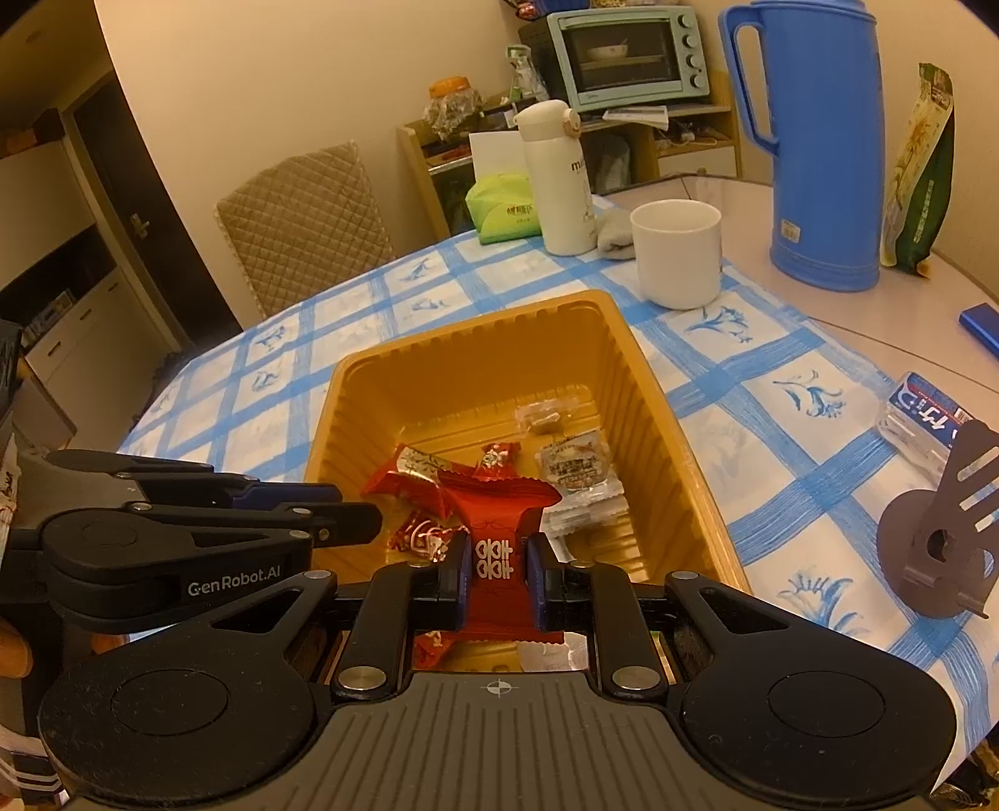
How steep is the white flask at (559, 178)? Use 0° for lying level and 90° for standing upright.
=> 87 degrees
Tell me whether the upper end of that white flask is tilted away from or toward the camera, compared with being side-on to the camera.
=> Toward the camera
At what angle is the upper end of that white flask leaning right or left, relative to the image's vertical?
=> 10 degrees left
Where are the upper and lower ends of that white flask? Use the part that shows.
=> (544, 101) and (572, 255)
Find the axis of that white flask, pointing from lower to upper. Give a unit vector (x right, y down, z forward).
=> (-0.21, -0.73, -0.65)
